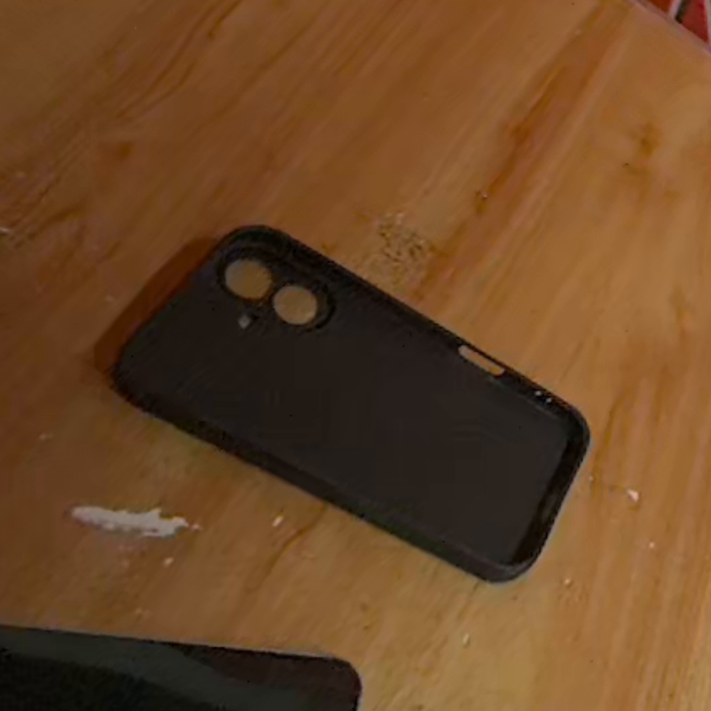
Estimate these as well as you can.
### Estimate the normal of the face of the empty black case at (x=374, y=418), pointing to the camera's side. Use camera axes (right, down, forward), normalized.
(0.38, -0.52, -0.76)

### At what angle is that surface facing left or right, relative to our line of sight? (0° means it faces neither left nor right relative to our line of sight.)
right by 27°

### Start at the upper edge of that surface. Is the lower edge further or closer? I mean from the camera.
closer

